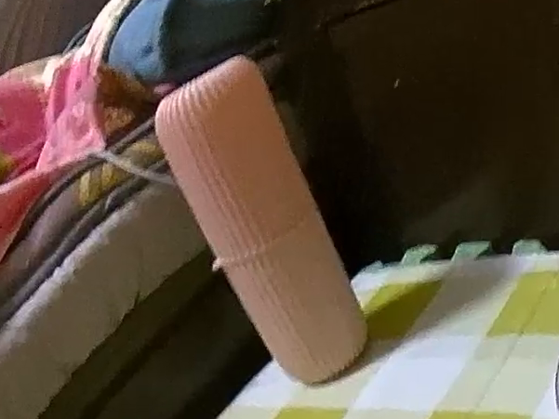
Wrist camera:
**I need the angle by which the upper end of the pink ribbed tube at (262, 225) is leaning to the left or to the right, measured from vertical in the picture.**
25 degrees left

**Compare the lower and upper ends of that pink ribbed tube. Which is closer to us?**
Upper

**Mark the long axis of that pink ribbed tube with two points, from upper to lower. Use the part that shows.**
(198, 76) and (338, 373)

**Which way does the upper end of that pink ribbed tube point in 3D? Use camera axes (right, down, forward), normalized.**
x=-0.44, y=-0.86, z=-0.25

